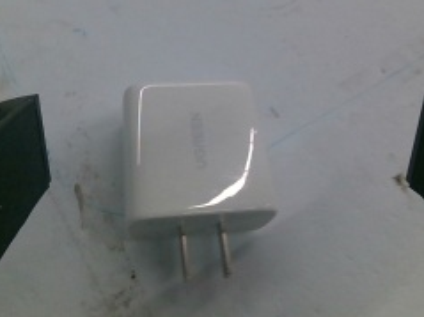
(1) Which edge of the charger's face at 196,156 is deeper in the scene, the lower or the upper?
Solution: the upper edge
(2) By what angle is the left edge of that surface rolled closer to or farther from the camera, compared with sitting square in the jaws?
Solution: 6° closer to the camera
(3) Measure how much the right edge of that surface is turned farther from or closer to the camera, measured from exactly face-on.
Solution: 7° farther from the camera
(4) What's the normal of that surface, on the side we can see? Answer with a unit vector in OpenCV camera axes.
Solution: x=0.14, y=-0.39, z=-0.91
